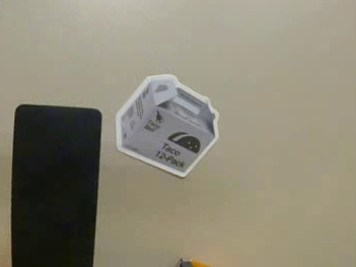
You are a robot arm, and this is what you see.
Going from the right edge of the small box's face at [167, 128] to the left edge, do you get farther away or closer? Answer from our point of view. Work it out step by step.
Normal (right, down, forward): [0.18, 0.00, -0.98]
Result: Closer.

